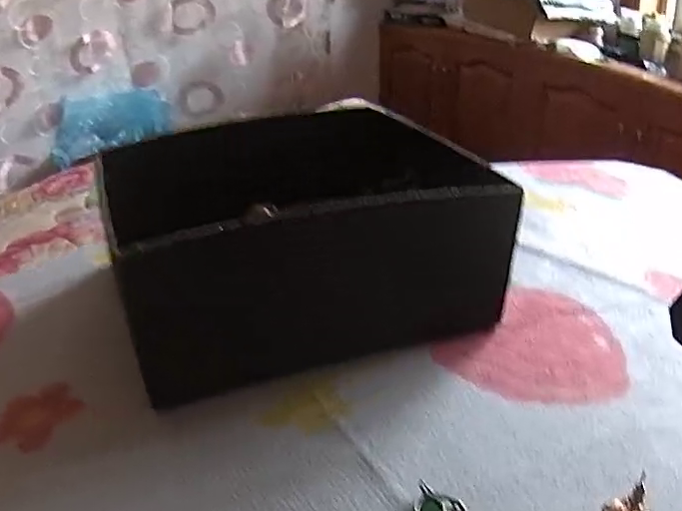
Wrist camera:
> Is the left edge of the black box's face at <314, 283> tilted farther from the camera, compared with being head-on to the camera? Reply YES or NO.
NO
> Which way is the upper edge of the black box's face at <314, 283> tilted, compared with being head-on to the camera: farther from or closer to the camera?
closer to the camera
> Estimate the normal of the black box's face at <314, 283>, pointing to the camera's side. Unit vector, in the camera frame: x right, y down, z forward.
[0.37, 0.42, -0.83]
